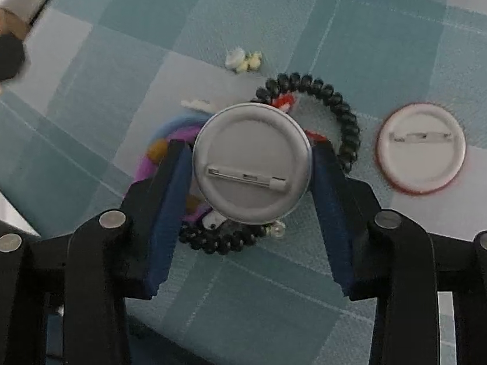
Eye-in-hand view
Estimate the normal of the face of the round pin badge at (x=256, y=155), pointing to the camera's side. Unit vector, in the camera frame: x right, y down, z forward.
(-0.27, 0.12, -0.96)
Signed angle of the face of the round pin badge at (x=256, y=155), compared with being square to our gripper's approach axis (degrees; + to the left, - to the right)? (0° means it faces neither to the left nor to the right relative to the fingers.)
16
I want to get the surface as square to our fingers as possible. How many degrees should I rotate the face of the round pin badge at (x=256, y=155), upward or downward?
turn it 27 degrees down
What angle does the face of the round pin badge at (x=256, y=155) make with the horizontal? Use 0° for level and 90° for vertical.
16 degrees
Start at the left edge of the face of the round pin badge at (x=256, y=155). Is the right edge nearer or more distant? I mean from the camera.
nearer
